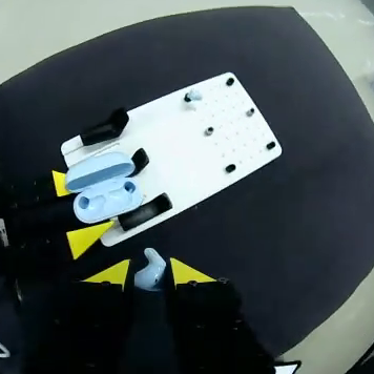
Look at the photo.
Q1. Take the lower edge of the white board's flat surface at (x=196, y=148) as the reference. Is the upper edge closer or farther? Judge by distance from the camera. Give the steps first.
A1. Normal (right, down, forward): [0.16, -0.15, -0.98]
Result: Farther.

